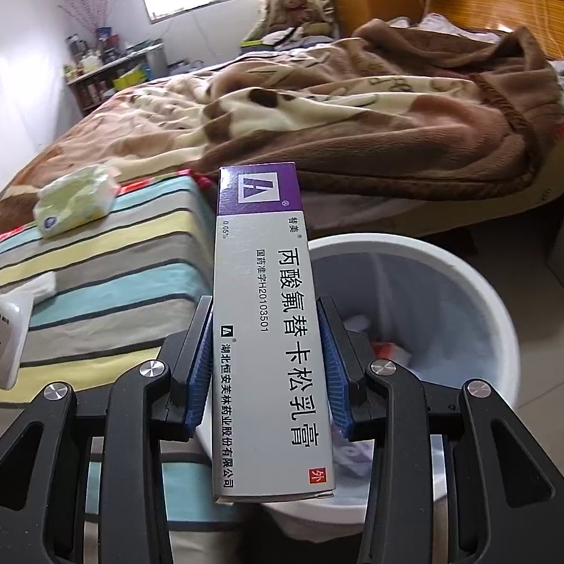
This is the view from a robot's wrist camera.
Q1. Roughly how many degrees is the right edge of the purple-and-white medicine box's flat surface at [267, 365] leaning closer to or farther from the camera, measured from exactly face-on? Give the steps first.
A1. Normal (right, down, forward): x=-0.02, y=-0.49, z=-0.87
Result: closer by 3 degrees

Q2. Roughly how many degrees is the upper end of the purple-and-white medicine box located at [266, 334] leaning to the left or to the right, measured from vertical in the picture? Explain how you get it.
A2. Ends: upper [258, 163]; lower [274, 502]
Result: left by 3 degrees

